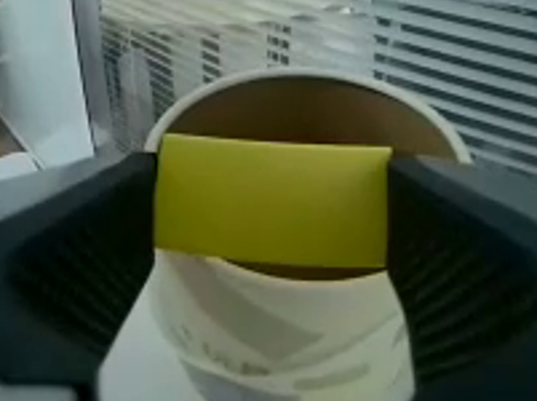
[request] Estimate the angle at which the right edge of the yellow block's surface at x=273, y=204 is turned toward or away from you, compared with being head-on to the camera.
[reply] 2° toward
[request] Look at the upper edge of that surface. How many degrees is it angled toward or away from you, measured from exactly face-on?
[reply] 13° toward
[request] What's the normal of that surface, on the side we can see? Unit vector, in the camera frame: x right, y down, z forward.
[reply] (-0.05, 0.21, -0.98)
